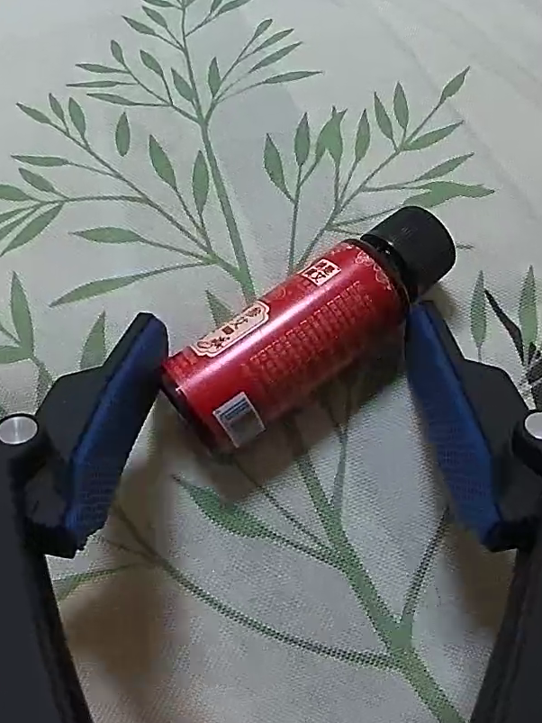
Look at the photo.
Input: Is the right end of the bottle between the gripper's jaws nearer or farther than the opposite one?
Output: farther
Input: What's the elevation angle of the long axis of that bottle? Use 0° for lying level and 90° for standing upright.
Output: 2 deg
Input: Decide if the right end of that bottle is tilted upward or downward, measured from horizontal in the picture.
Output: up
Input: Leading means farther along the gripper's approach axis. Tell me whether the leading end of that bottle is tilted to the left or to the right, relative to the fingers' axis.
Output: right
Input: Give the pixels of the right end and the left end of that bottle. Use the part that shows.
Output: (443, 225) and (182, 417)
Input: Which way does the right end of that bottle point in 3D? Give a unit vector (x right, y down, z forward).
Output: x=0.79, y=-0.58, z=0.21
